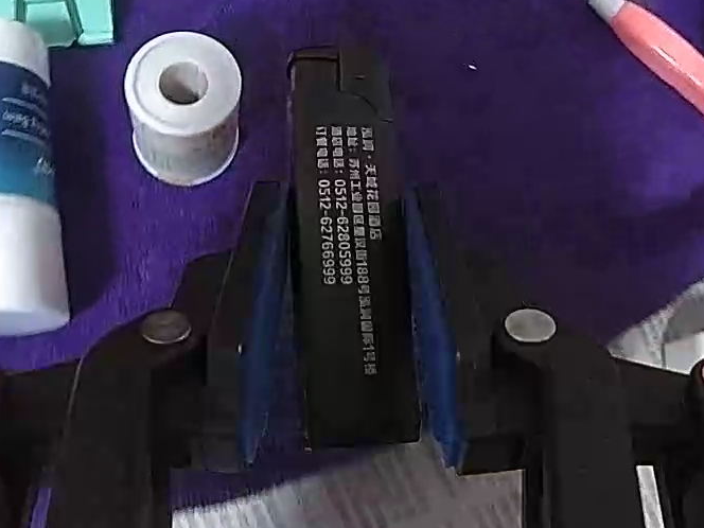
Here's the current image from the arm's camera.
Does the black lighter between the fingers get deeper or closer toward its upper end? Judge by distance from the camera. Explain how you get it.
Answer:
Ends: upper column 331, row 48; lower column 367, row 447
Axis, lower to upper (right, down, forward): x=-0.09, y=-0.97, z=0.21
Result: Deeper
